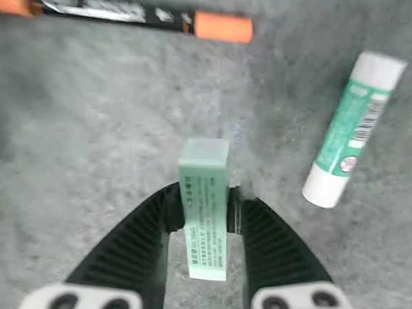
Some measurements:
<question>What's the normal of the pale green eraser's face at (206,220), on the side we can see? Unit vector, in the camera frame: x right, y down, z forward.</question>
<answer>x=-0.12, y=0.53, z=-0.84</answer>
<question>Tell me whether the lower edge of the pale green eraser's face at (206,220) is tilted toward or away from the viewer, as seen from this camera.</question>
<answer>Away from the viewer</answer>
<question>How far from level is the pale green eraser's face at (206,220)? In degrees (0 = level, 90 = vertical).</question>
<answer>8 deg</answer>
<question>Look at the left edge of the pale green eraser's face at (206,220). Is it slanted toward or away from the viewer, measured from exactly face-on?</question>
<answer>Away from the viewer</answer>
